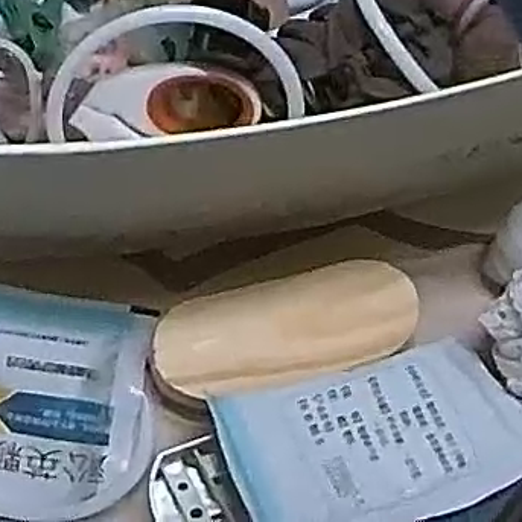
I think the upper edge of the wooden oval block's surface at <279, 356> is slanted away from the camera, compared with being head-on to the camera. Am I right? yes
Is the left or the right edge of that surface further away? right
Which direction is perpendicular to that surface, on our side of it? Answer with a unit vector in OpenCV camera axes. [0.13, -0.30, -0.95]
